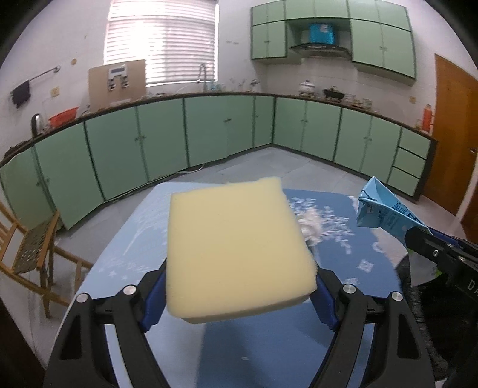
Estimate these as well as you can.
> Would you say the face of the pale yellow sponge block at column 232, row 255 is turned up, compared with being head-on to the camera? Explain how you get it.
Normal (right, down, forward): x=-0.02, y=-0.70, z=-0.71
Result: Yep
